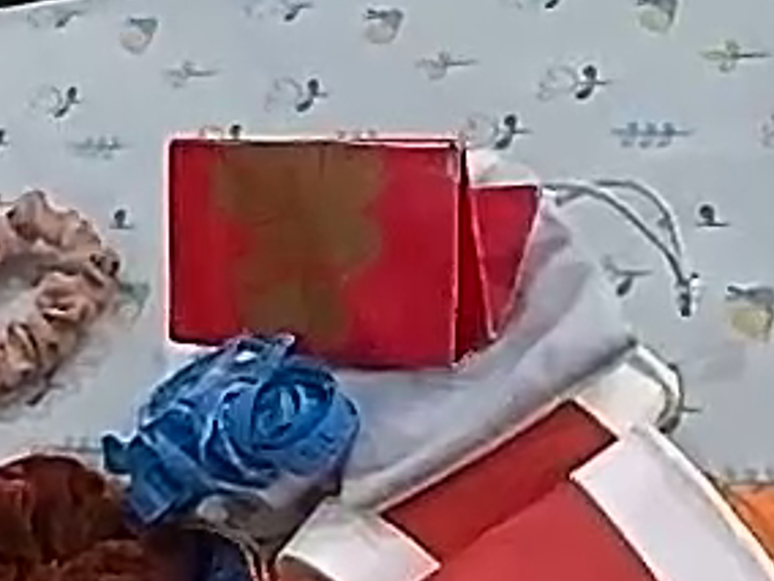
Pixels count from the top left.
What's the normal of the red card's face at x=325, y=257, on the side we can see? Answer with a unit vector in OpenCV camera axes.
[-0.55, 0.15, -0.82]

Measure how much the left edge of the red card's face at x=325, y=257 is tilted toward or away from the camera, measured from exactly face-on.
36° away from the camera

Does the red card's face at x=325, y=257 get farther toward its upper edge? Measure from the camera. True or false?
false

